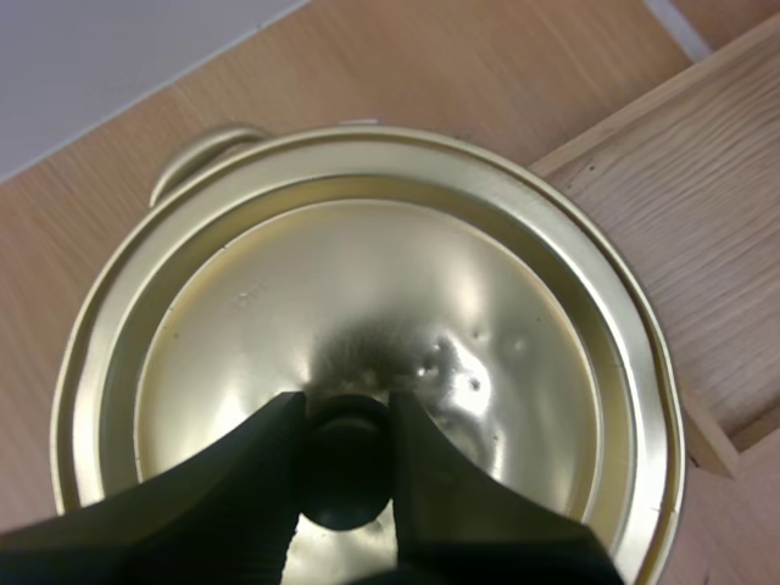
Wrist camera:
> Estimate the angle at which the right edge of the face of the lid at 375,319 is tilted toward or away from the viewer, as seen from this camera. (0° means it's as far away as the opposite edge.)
5° toward.
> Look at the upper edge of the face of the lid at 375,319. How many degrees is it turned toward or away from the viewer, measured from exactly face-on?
4° toward.
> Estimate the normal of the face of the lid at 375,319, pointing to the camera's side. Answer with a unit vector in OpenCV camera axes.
(-0.06, 0.00, -1.00)
